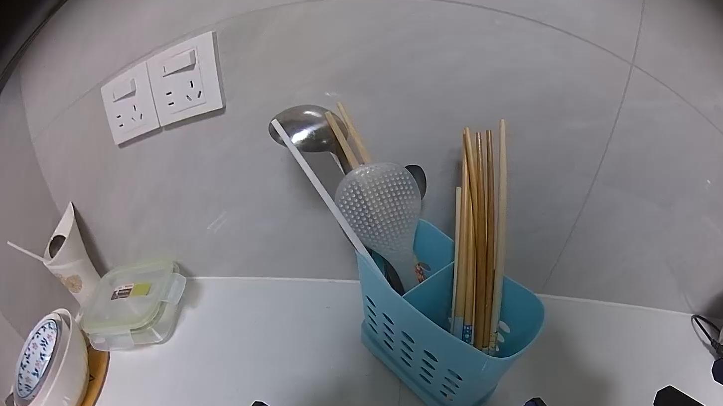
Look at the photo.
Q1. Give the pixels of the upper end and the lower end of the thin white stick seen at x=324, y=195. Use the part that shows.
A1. x=272, y=119 and x=376, y=272

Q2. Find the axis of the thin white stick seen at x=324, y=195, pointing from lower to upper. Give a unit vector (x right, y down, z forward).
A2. (-0.49, -0.80, -0.35)

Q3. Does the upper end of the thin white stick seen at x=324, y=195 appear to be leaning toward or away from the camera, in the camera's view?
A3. Toward.

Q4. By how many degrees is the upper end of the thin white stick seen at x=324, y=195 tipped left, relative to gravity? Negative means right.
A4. 27

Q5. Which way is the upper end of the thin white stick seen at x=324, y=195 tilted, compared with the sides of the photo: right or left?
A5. Left.

